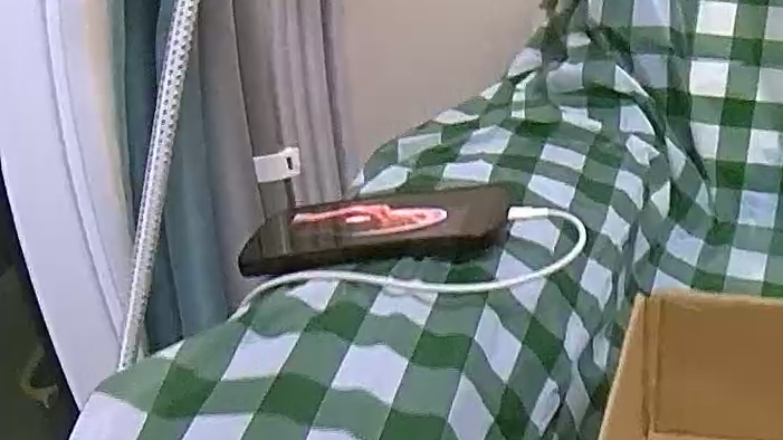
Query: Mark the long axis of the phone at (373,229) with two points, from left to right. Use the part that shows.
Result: (237,252) and (512,215)
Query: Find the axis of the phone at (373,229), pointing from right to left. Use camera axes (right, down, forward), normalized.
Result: (-0.98, 0.07, 0.19)
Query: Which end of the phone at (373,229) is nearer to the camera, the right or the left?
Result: The right end
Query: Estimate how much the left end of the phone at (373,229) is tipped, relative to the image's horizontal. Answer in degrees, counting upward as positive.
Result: -8
